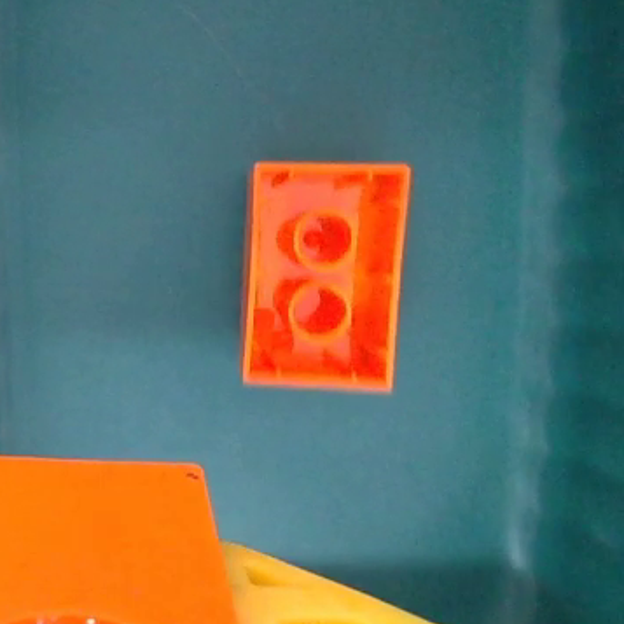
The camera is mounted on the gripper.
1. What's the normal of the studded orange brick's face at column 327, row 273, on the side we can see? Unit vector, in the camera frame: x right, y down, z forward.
(0.08, 0.15, -0.99)
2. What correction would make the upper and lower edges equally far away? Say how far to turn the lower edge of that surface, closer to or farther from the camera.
Turn it closer to the camera by 5°
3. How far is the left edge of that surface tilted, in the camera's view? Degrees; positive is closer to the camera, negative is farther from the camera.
6
